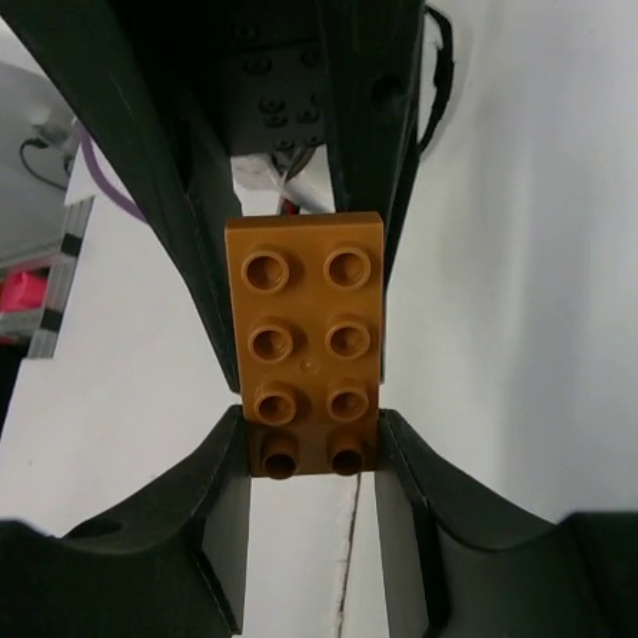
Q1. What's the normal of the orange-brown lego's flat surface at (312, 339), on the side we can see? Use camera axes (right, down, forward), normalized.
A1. [0.05, 0.43, -0.90]

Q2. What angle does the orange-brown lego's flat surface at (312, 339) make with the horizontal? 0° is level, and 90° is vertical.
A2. 60 degrees.

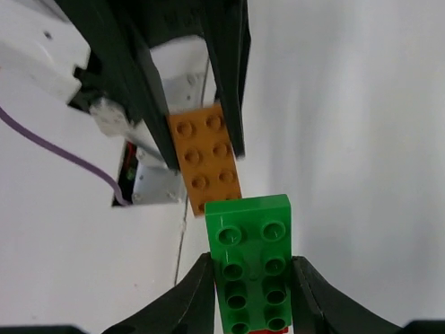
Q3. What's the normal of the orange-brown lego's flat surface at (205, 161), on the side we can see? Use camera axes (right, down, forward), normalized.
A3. [0.09, 0.30, -0.95]

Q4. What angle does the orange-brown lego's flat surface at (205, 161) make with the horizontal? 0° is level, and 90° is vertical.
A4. 54 degrees.

